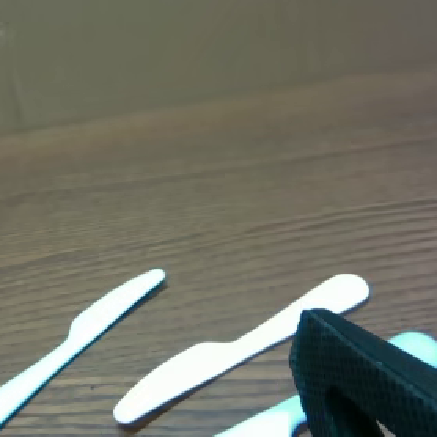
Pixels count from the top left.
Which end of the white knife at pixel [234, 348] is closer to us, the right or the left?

the left end

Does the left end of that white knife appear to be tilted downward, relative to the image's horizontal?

yep

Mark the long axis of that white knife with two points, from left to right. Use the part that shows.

[112, 412] and [364, 280]

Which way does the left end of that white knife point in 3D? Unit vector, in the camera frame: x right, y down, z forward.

x=-0.80, y=0.39, z=-0.46

